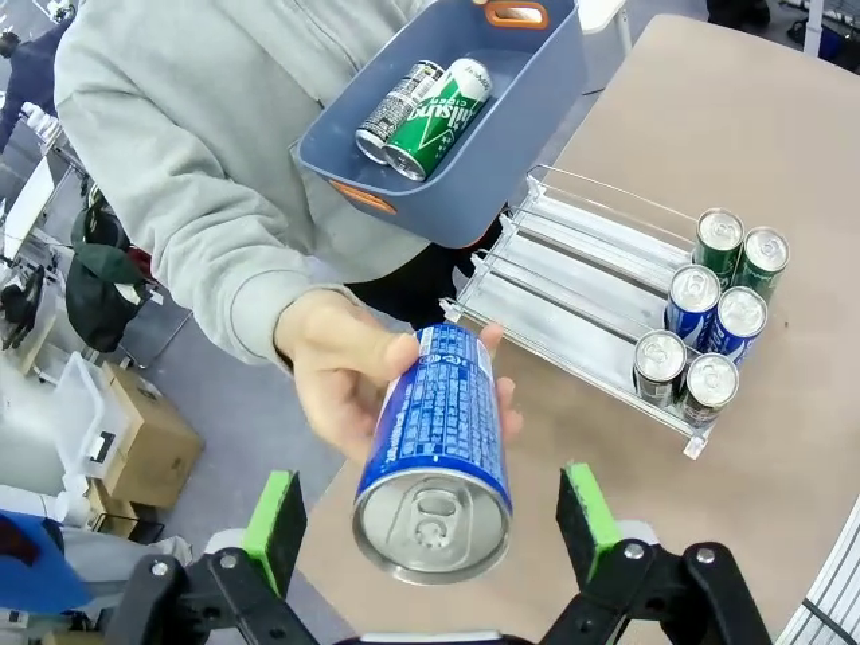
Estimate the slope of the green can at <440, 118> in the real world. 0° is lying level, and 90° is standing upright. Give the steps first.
Ends: upper <482, 65>; lower <399, 172>
Axis, lower to upper (right, down, forward): (0.54, -0.83, 0.10)
Up: (-0.37, -0.38, -0.85)
Result: 1°
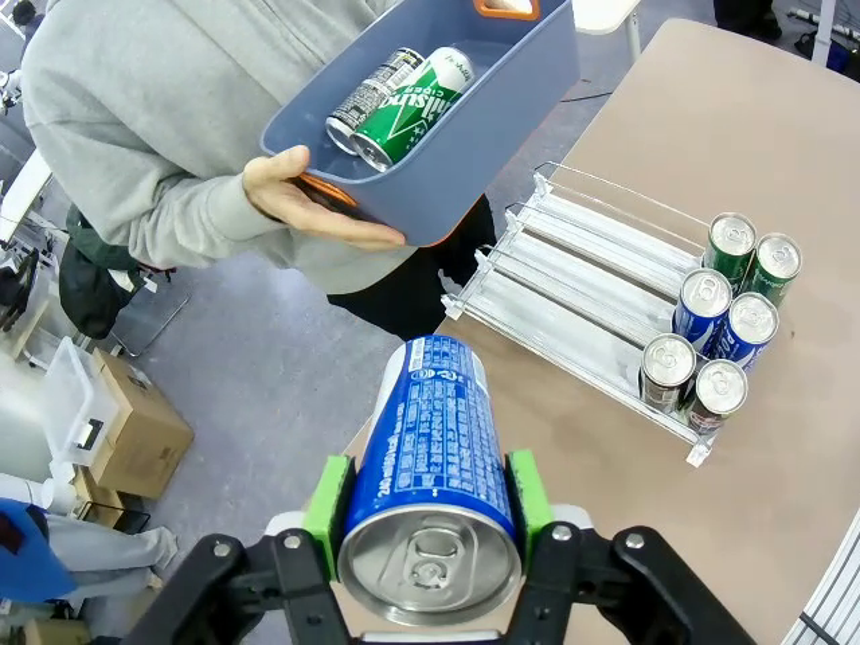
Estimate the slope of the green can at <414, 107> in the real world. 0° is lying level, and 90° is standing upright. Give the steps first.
Ends: upper <466, 56>; lower <364, 159>
Axis, lower to upper (right, down, forward): (0.63, -0.77, 0.09)
Up: (-0.34, -0.39, -0.85)
Result: 0°
